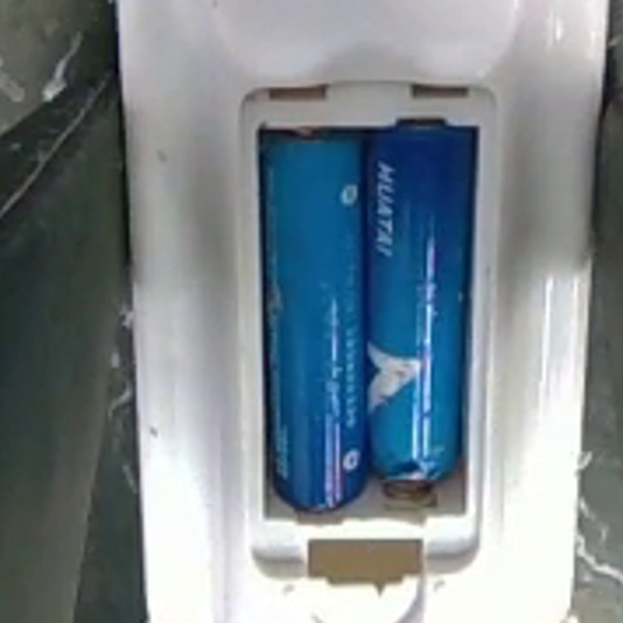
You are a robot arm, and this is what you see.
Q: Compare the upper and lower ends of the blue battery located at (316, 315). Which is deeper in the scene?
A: lower
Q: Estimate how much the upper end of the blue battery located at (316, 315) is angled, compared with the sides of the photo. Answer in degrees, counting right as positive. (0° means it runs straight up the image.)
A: -1
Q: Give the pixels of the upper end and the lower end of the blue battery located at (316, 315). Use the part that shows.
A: (312, 132) and (320, 509)
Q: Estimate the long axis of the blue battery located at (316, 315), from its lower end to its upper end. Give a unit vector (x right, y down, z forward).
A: [-0.02, -0.86, -0.52]
